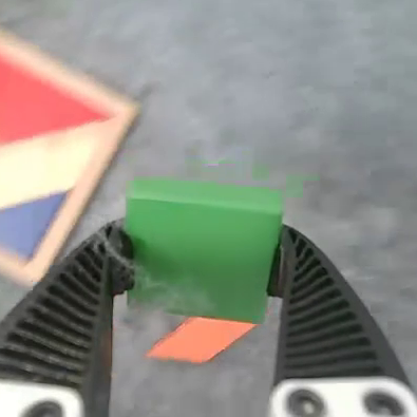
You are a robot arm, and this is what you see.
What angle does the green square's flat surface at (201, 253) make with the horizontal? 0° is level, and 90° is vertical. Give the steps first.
Normal (right, down, forward): (-0.05, 0.38, -0.92)
Up: (0.15, 0.01, -0.99)
Result: 25°.
